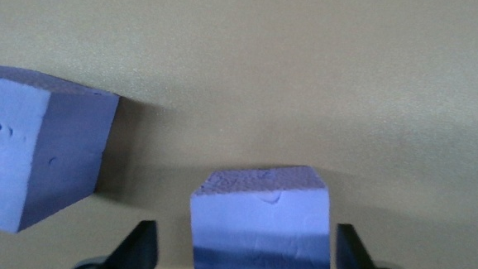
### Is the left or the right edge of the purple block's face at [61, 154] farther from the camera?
right

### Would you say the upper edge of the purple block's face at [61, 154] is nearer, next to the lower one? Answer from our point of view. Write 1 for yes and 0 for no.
1

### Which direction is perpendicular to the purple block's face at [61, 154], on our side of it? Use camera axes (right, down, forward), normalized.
[0.96, 0.27, -0.09]

